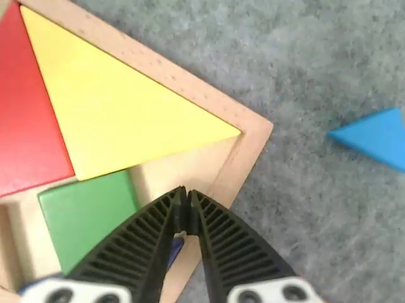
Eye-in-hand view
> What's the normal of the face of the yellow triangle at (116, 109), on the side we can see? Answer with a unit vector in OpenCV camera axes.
(0.11, 0.08, -0.99)
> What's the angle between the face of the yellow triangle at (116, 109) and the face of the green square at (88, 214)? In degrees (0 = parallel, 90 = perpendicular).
2°
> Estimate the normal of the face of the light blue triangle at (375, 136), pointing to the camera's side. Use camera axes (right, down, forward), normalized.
(0.15, 0.10, -0.98)
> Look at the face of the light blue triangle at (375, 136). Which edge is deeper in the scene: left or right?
right
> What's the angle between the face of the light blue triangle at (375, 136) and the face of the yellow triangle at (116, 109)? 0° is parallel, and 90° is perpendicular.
3°
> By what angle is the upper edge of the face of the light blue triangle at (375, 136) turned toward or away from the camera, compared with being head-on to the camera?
4° toward
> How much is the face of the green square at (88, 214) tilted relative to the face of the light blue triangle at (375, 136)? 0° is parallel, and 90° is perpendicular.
2°
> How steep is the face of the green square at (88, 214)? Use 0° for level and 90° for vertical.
1°
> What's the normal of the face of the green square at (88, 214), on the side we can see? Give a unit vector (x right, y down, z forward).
(0.14, 0.06, -0.99)
